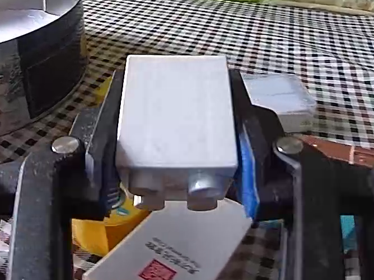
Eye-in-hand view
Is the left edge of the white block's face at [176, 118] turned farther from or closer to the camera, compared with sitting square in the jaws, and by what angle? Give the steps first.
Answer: Normal (right, down, forward): [-0.01, -0.48, -0.88]
Line between the fingertips: [1.00, -0.01, 0.04]
Result: 2° farther
